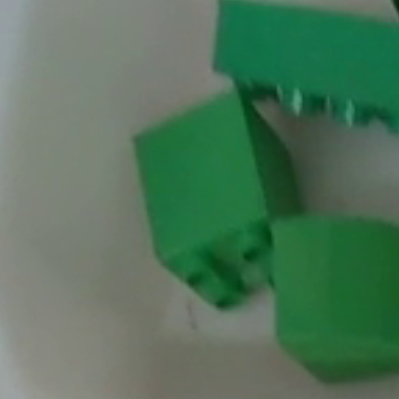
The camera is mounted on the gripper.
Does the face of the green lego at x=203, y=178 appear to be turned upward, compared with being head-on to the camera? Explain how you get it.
Normal (right, down, forward): [-0.48, -0.41, -0.77]
Result: yes
